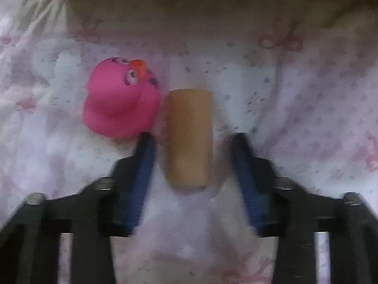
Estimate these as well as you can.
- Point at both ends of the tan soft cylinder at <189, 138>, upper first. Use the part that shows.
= <193, 89> and <184, 187>
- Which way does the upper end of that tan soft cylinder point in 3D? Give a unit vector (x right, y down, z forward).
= [0.09, -0.99, -0.10]
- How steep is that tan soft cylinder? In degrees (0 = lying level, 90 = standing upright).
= 1°
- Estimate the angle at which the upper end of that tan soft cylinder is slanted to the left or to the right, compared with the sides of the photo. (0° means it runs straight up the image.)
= 5° right
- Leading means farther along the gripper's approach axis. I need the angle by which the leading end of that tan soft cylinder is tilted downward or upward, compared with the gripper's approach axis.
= 66° up
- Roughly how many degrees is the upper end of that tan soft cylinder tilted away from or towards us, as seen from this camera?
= 5° towards
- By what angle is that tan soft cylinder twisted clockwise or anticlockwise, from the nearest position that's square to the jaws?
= 6° clockwise
